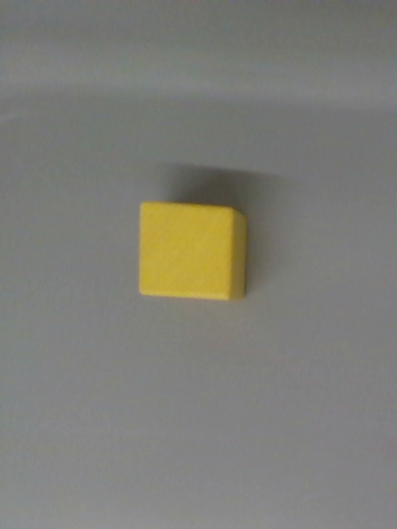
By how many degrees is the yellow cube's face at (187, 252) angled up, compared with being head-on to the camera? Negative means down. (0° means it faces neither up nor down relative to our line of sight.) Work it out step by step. Normal (right, down, forward): (-0.19, -0.06, -0.98)
Result: 4
